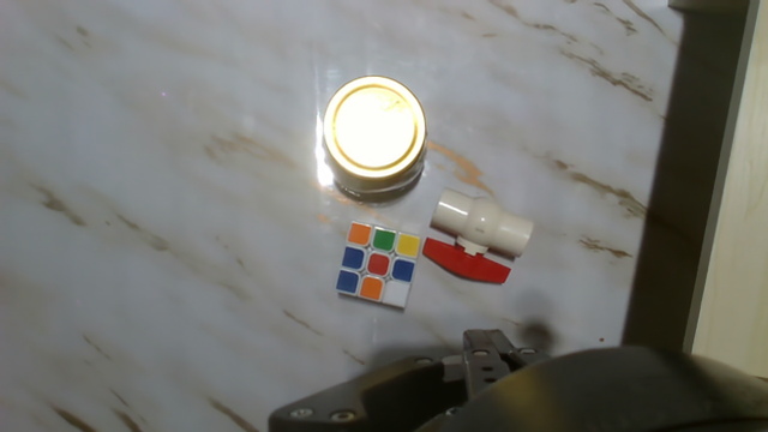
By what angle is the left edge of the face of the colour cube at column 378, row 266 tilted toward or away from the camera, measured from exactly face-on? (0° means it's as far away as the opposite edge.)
away by 1°

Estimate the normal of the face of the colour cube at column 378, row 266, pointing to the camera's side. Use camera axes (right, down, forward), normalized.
[0.00, -0.02, -1.00]

